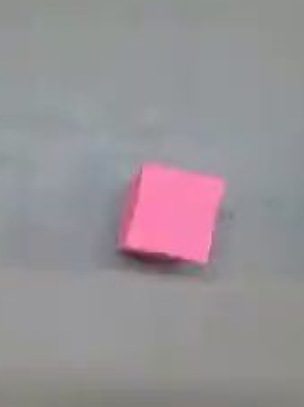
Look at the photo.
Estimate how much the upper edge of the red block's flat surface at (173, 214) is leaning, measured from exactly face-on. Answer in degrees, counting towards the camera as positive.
-3
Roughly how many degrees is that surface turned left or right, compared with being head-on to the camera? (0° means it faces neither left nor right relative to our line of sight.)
Right by 6°
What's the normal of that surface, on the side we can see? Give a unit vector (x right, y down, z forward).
x=0.08, y=-0.07, z=-0.99
